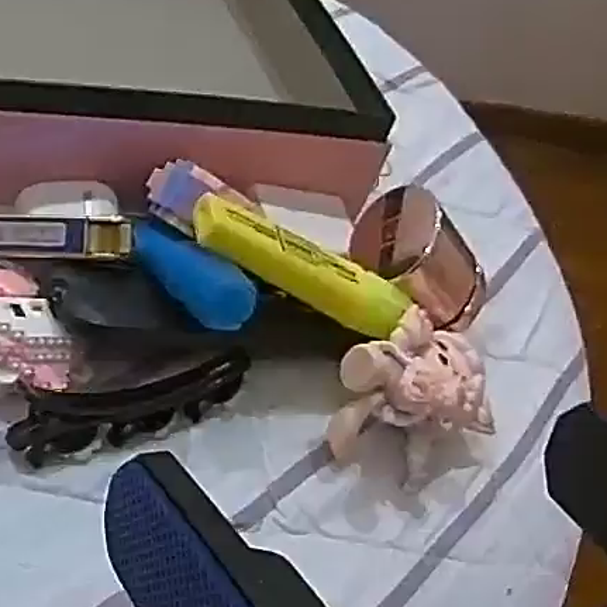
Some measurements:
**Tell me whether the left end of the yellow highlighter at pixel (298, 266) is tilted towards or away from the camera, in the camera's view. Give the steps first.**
Ends: left (193, 209); right (401, 325)
Axis, right to left (right, down, forward): (-0.76, -0.39, -0.51)
Result: towards

